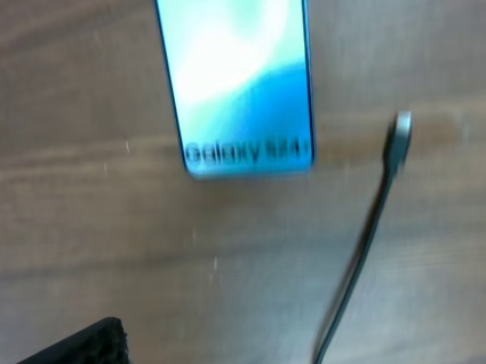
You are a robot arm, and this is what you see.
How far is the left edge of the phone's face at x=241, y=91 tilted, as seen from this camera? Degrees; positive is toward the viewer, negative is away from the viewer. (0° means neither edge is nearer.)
-11
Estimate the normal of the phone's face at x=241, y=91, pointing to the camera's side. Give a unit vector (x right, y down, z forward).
(-0.18, 0.28, -0.94)
